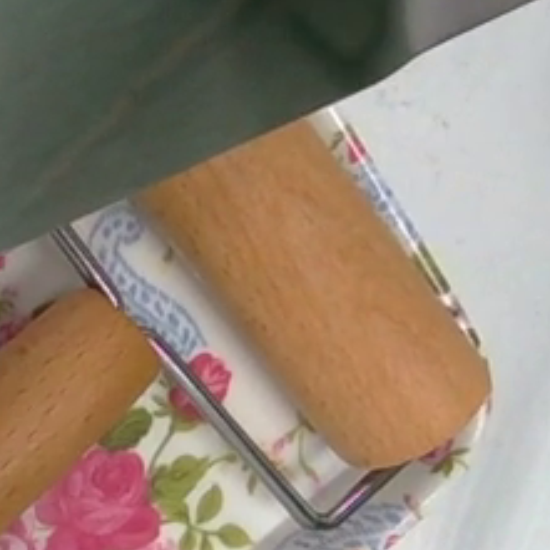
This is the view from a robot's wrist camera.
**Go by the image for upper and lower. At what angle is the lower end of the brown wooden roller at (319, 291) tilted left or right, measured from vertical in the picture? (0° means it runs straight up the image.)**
right by 36°

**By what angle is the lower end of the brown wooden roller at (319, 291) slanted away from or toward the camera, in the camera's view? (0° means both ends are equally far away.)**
away from the camera by 22°

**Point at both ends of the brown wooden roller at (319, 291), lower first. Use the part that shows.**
(431, 449) and (211, 141)

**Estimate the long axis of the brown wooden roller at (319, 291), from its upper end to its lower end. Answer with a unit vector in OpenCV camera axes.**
x=0.53, y=0.77, z=0.34

